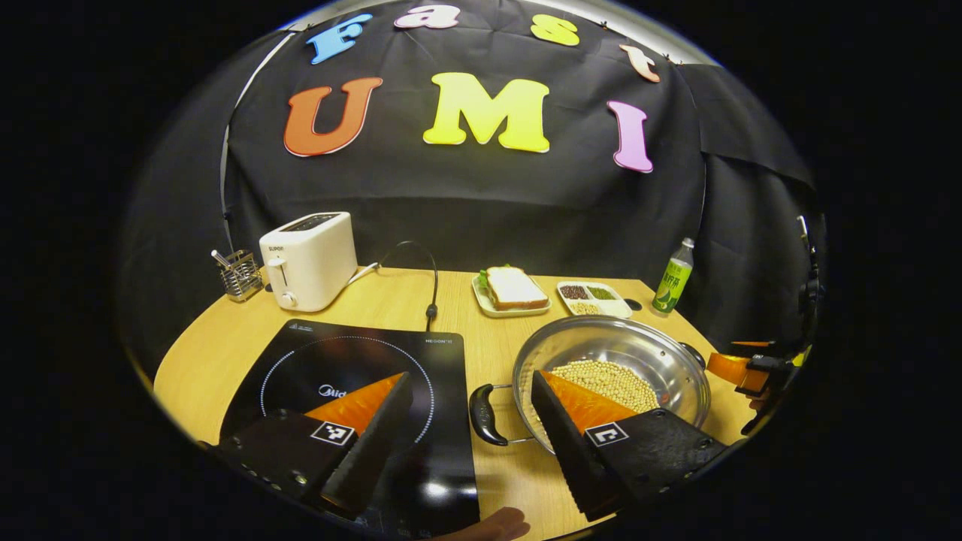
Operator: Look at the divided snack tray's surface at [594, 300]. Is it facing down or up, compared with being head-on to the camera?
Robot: up
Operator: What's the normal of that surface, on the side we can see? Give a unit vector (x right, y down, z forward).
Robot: [0.04, -0.89, -0.45]
